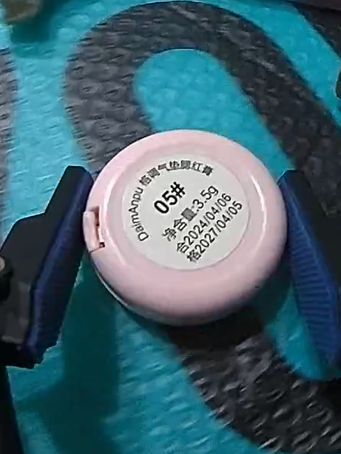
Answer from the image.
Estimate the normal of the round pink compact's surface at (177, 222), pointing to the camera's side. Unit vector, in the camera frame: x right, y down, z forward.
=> [0.01, -0.32, -0.95]
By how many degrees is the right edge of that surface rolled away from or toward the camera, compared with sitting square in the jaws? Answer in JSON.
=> {"direction": "away", "degrees": 1}
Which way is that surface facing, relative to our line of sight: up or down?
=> Up
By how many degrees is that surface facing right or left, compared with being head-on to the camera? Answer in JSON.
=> {"direction": "right", "degrees": 1}
